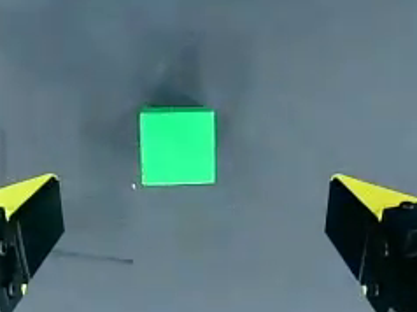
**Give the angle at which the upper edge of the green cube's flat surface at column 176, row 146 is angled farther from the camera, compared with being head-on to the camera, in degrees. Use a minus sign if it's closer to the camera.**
-9

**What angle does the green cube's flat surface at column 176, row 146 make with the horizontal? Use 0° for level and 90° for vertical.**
1 deg

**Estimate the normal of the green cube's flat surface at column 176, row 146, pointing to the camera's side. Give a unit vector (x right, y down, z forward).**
x=0.10, y=0.17, z=-0.98

